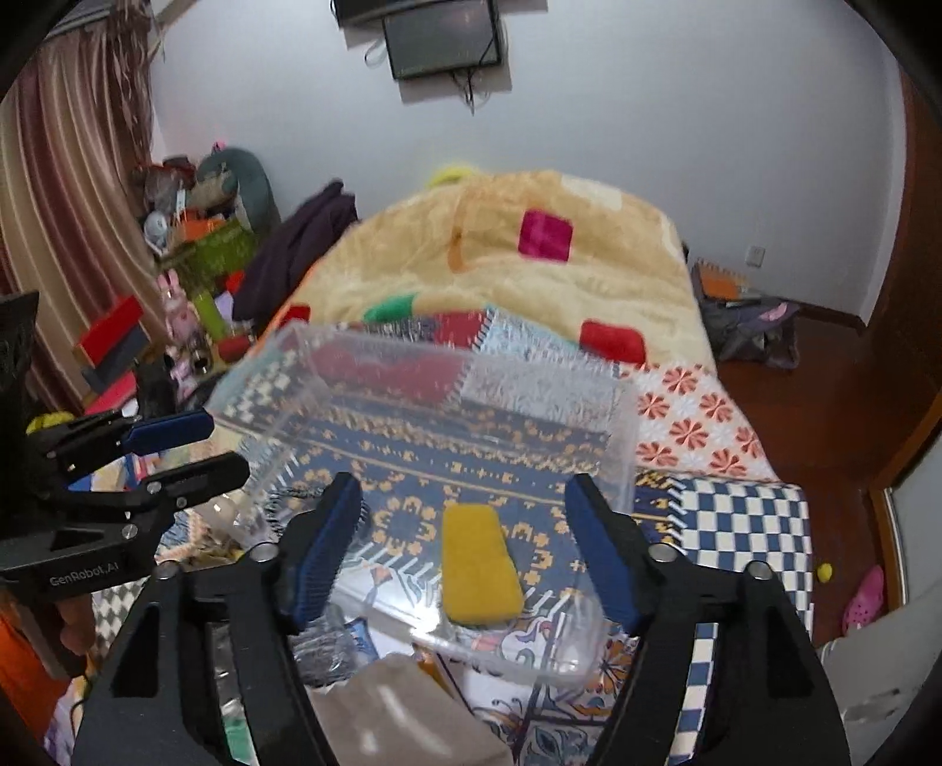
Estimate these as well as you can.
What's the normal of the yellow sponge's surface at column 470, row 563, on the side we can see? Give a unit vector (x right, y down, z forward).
(-0.08, -0.74, -0.67)
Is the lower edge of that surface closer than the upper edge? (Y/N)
Y
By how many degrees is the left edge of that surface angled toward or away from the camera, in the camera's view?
5° away from the camera.
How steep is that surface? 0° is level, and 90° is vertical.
1°.
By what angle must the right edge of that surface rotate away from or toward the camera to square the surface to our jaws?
Turn it 6° away from the camera.
